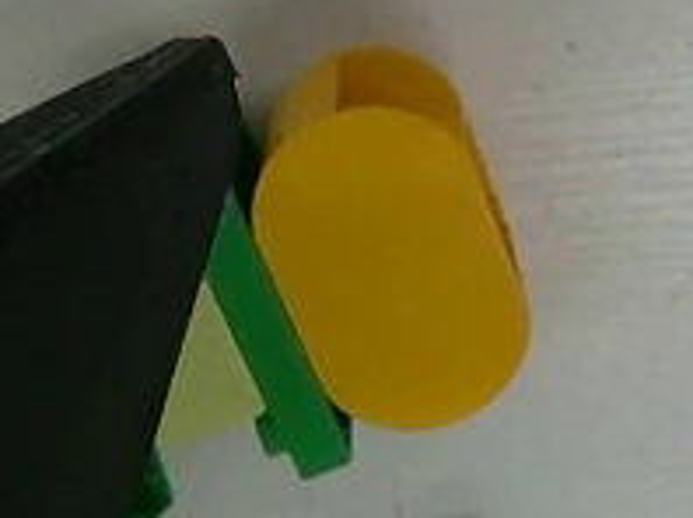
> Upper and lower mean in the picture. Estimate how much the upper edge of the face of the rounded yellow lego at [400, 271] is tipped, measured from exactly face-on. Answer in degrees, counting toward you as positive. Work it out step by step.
Normal (right, down, forward): [0.00, 0.46, -0.89]
Result: 28
